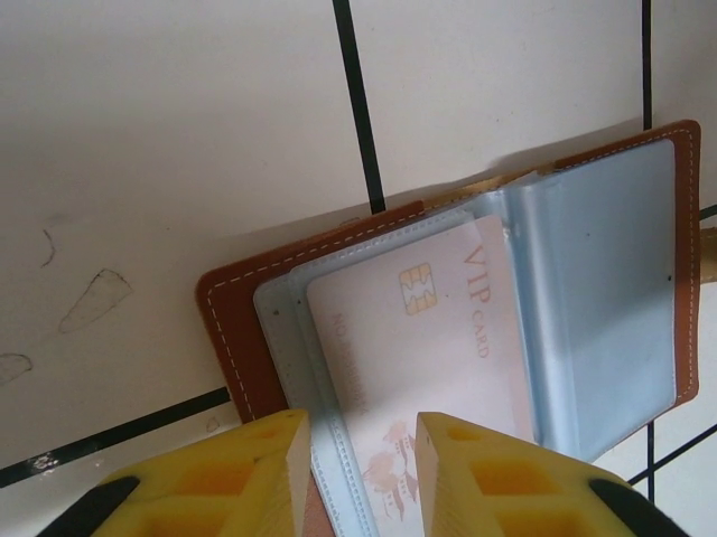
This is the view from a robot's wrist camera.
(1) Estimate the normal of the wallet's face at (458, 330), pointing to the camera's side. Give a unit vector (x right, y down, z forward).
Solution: (0.38, 0.16, -0.91)
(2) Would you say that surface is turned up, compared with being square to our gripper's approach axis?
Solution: yes
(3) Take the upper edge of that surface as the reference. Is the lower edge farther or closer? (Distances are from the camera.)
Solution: farther
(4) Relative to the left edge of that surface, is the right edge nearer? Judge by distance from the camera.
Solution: no
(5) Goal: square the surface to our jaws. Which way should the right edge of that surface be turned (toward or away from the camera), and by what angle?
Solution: turn it 23° toward the camera
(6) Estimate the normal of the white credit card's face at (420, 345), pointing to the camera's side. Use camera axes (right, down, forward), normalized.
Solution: (0.39, 0.18, -0.90)
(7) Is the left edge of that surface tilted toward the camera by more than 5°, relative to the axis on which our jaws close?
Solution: yes
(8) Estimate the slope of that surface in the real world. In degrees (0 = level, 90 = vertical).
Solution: 1°
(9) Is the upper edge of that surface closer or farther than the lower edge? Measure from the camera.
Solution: closer
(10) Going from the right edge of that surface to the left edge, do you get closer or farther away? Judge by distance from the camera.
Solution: closer
